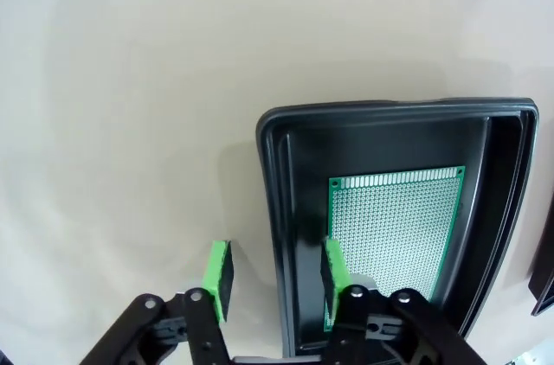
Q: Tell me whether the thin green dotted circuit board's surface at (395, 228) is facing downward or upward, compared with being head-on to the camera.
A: Down.
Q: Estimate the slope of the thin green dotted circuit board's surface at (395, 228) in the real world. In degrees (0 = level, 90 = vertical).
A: 1°.
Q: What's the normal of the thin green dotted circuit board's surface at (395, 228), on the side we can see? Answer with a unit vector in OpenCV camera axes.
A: (0.05, 0.44, -0.90)
